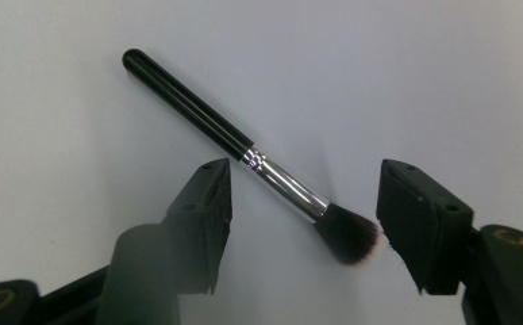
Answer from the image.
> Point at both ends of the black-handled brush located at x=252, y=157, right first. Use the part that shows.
x=370, y=252 and x=124, y=54
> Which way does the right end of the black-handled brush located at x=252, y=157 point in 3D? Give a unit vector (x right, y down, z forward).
(0.78, 0.63, 0.00)
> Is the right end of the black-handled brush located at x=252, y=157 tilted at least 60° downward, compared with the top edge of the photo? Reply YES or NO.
NO
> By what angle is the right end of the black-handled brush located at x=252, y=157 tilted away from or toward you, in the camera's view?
Toward by 2°
